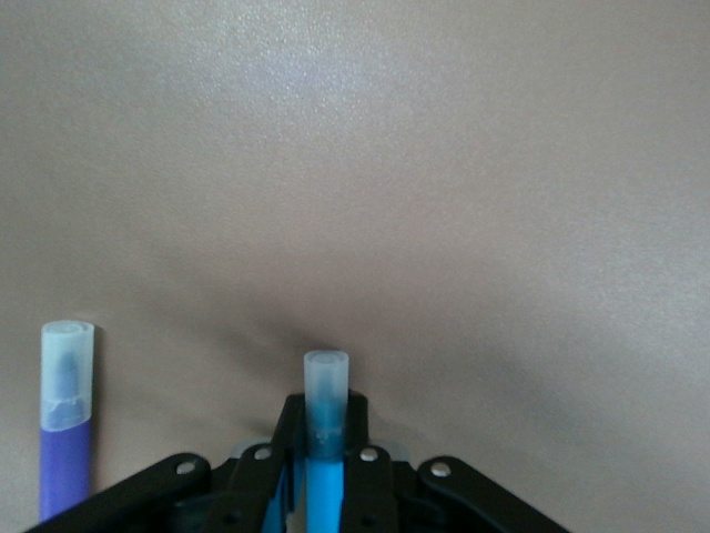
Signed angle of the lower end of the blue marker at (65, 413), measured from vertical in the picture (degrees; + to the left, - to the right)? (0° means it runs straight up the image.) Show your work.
Ends: lower (62, 514); upper (67, 321)
Result: 1
